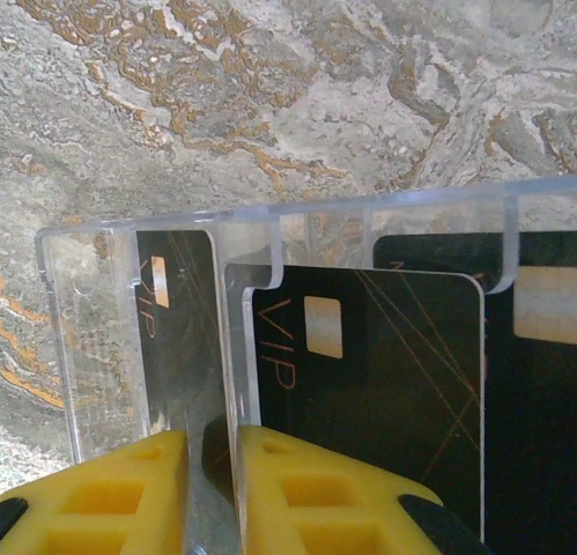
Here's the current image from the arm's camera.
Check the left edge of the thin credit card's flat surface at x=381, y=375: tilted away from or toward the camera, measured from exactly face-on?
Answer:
away
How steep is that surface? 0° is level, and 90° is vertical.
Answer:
54°
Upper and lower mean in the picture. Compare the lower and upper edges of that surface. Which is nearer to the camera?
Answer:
upper
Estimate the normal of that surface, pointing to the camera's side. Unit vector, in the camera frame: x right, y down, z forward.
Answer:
x=-0.61, y=0.15, z=-0.78
